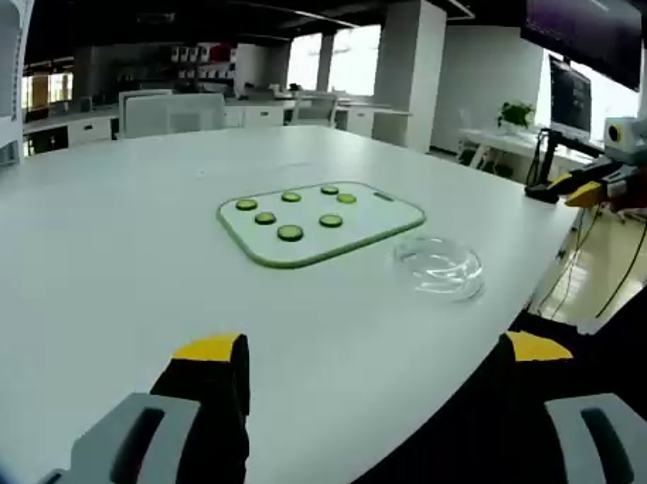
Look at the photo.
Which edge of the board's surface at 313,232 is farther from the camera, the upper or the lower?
Upper

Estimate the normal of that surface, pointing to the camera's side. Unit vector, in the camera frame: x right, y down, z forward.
[0.06, -0.87, -0.48]

